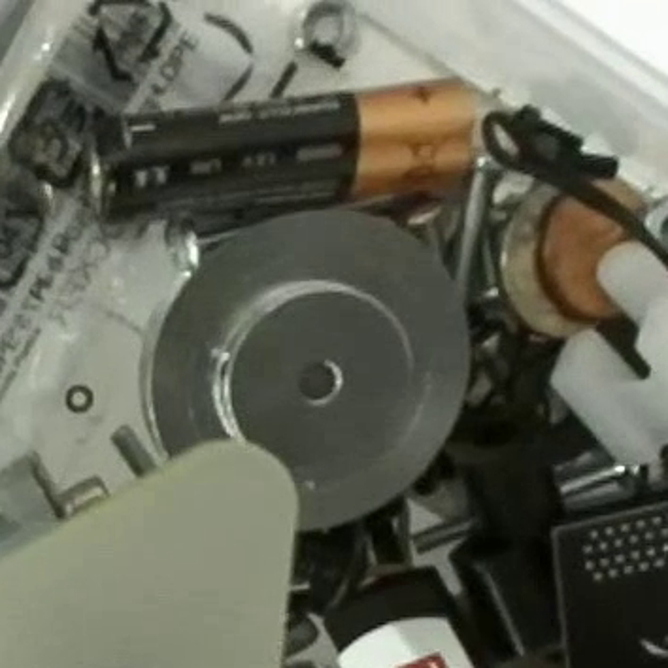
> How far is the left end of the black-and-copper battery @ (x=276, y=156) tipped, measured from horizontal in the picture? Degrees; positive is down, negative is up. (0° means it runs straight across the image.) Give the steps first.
Ends: left (x=88, y=178); right (x=481, y=132)
Result: 7
